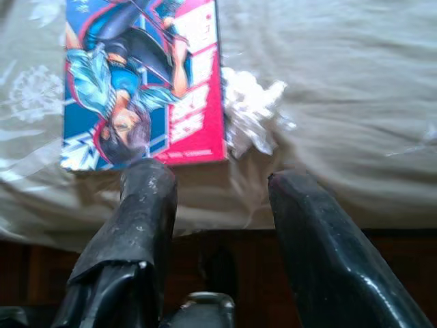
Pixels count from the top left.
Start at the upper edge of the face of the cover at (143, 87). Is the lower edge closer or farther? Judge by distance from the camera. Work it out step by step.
Normal (right, down, forward): (-0.03, -0.11, -0.99)
Result: closer
